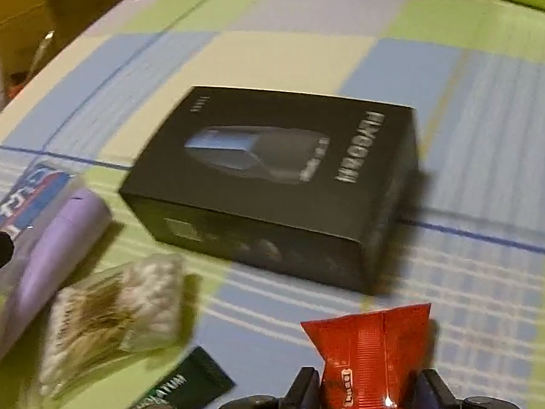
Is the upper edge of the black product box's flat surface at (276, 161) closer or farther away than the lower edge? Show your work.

Normal (right, down, forward): (-0.25, -0.59, -0.77)
Result: Farther away.

